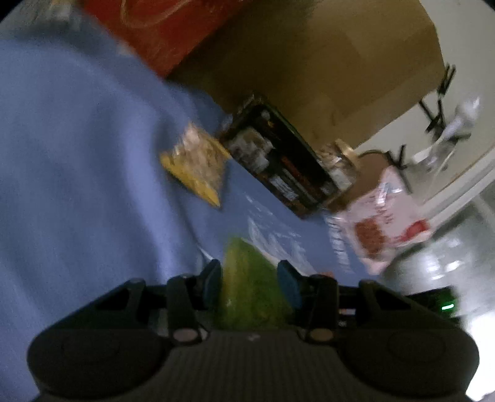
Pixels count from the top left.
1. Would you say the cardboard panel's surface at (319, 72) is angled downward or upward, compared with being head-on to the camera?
Down.
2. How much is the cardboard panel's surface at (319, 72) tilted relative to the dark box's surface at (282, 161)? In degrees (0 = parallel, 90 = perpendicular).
7 degrees.
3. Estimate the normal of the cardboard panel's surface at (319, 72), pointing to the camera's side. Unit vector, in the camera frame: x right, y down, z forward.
x=0.05, y=0.66, z=-0.75
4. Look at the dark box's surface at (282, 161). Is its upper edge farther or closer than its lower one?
Closer.
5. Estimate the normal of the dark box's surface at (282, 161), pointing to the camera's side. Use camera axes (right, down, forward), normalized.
x=0.04, y=0.56, z=-0.83
